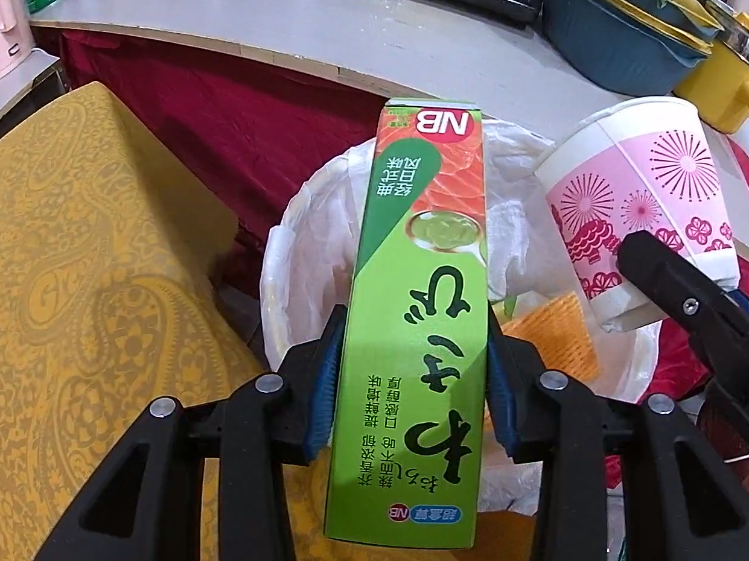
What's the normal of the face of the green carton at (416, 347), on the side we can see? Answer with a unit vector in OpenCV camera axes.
x=-0.09, y=-0.33, z=-0.94
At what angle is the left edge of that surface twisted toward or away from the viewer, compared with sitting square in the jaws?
Away by 1 deg
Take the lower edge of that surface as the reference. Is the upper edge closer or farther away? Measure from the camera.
Farther away
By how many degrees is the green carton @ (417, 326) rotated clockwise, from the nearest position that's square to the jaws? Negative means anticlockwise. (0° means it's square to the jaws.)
8
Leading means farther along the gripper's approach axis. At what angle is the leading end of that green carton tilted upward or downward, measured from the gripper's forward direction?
Up by 45 deg
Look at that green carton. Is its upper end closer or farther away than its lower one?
Farther away
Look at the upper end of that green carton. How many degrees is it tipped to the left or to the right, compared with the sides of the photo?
Right by 5 deg
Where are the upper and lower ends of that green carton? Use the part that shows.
(435, 101) and (395, 546)
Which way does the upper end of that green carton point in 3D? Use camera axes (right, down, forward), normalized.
x=0.13, y=-0.94, z=0.32
